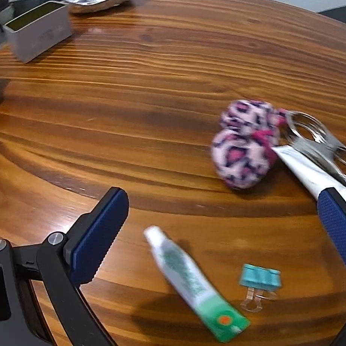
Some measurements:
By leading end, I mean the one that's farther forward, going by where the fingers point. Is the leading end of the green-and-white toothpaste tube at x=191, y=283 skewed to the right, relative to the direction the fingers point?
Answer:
no
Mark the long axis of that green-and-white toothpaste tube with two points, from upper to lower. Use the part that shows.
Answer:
x=148, y=227 and x=239, y=333
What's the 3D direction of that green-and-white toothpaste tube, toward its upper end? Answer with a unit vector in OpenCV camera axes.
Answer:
x=-0.55, y=-0.76, z=0.35
